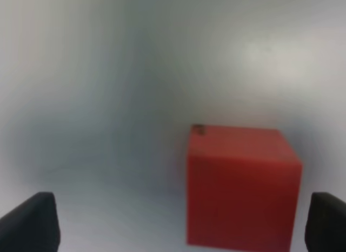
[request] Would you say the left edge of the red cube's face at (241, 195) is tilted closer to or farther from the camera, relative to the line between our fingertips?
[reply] Farther from the camera.
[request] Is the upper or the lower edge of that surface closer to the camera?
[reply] The upper edge.
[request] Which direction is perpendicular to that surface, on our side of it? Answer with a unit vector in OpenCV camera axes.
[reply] x=-0.17, y=0.28, z=-0.94
